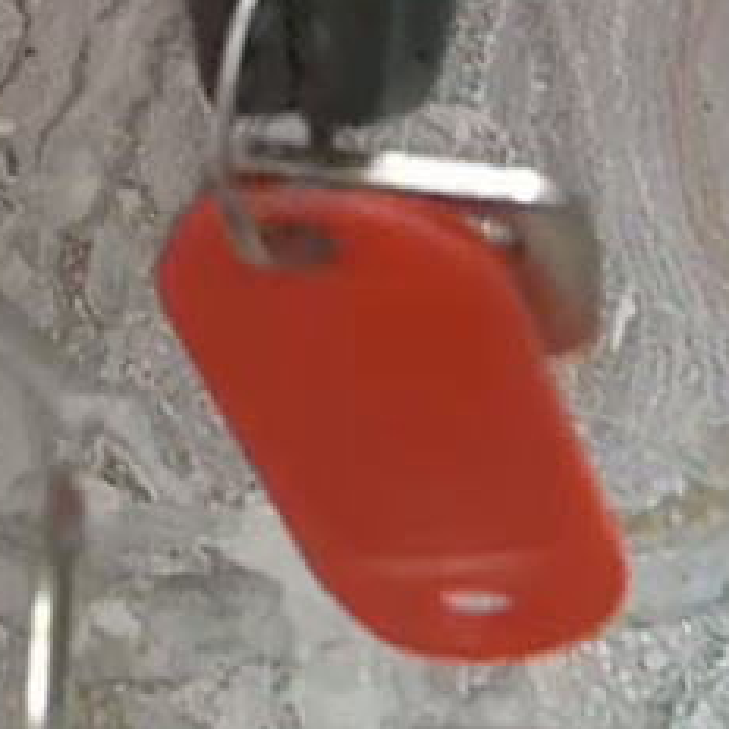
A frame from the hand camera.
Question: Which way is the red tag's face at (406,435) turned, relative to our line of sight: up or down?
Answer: down

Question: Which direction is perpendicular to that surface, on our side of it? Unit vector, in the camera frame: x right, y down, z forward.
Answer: [-0.08, 0.83, -0.55]

